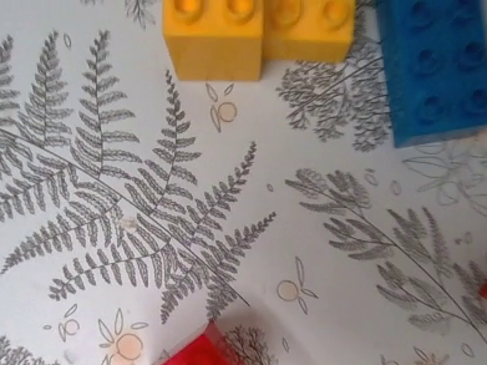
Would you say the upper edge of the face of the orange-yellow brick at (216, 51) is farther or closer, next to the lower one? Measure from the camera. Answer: Closer
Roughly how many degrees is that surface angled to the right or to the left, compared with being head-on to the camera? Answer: Left by 3 deg
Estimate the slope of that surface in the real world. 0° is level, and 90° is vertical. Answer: 90 deg
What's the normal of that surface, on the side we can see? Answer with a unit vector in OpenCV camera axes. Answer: x=-0.01, y=0.98, z=-0.17
